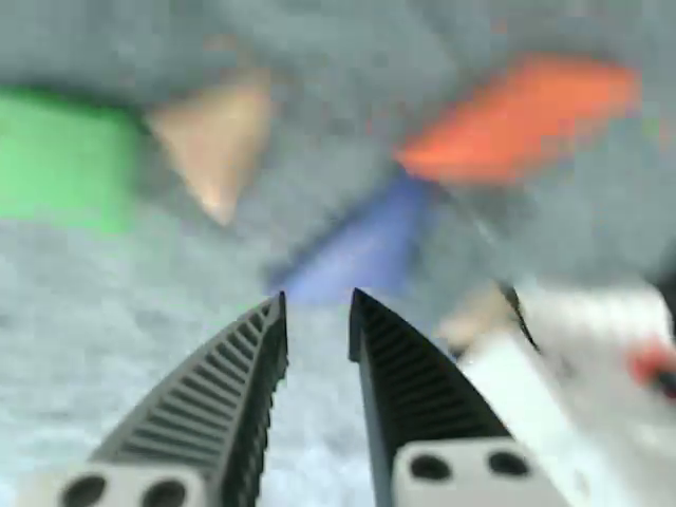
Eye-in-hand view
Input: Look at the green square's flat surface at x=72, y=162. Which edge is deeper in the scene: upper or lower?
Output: Lower.
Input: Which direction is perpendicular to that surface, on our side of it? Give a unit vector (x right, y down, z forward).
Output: x=0.17, y=0.63, z=-0.75
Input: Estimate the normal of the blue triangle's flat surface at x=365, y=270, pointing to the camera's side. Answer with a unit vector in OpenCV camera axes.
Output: x=0.16, y=0.59, z=-0.79
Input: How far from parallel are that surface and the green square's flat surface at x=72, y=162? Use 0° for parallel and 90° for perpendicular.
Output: 4 degrees.
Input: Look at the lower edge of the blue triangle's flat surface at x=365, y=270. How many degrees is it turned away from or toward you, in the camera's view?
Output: 39 degrees away.
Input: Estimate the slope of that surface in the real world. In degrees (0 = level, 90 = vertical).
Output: 3 degrees.
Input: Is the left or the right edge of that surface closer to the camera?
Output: Left.
